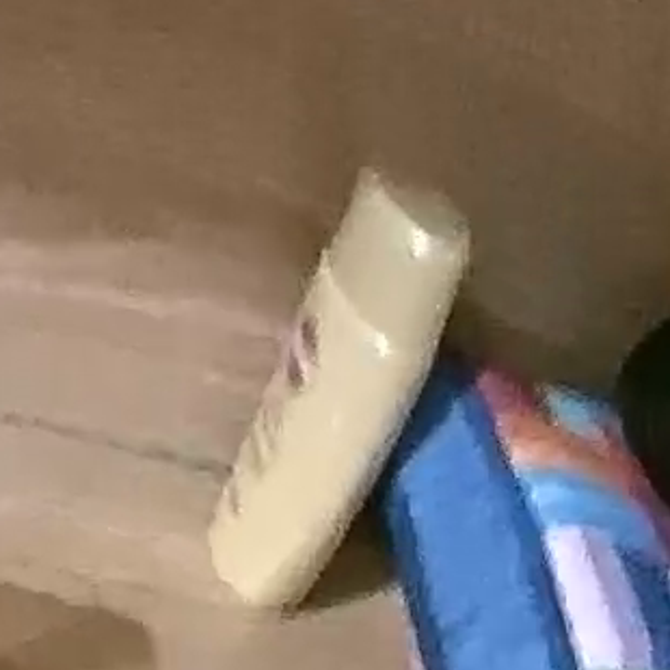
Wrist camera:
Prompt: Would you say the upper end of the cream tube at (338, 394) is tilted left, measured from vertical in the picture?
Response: no

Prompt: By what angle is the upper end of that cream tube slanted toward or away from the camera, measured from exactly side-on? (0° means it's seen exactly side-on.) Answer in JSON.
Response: {"direction": "toward", "degrees": 28}

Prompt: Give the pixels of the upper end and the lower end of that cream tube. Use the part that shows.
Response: (419, 186) and (242, 598)

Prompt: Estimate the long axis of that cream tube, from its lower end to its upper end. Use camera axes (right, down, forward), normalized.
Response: [0.37, -0.82, -0.42]

